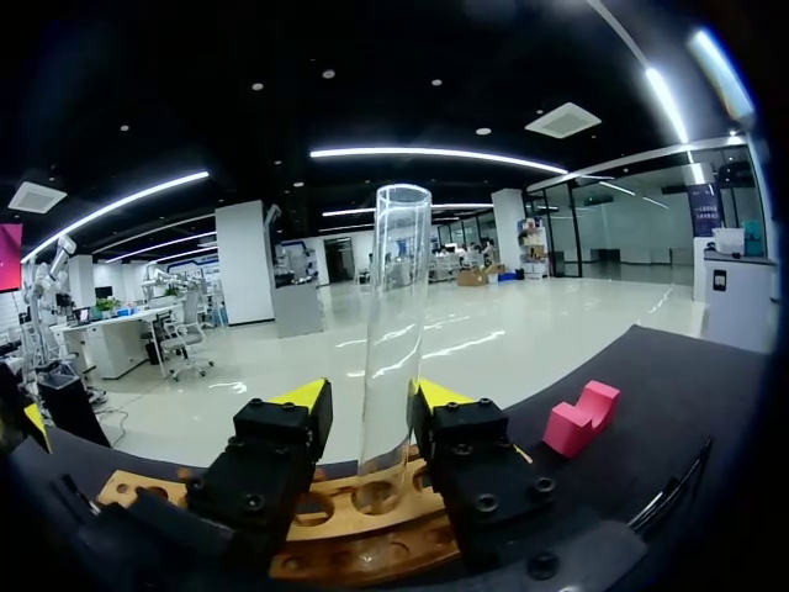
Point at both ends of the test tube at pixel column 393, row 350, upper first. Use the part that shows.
column 404, row 184 and column 377, row 513
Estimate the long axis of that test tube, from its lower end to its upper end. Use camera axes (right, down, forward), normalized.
[0.07, -1.00, 0.02]
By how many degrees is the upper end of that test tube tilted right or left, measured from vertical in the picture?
Right by 5°
